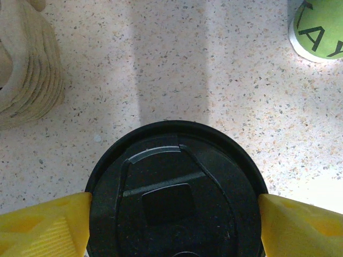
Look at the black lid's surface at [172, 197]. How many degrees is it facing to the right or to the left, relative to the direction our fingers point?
Left by 1 degree
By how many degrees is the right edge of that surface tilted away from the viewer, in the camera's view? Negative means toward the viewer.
-2
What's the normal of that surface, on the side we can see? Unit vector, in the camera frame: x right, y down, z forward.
(-0.04, -0.08, -1.00)
